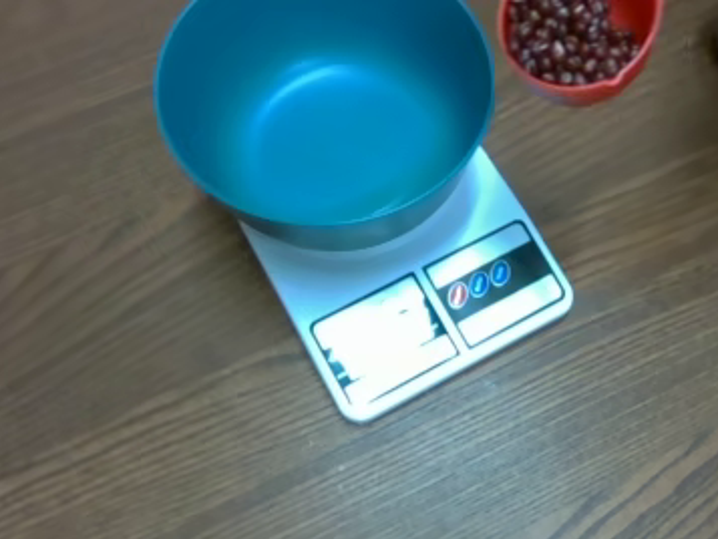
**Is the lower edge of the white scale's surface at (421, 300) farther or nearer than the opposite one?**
Nearer.

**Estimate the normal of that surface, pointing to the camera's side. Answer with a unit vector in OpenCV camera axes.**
[-0.06, -0.35, -0.94]

